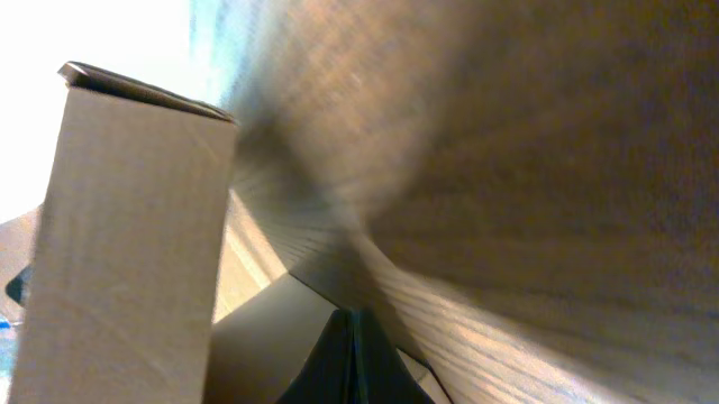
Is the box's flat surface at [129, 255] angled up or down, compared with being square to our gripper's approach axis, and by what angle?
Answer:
up by 22°
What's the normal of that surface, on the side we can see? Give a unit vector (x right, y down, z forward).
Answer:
[0.46, 0.05, -0.89]
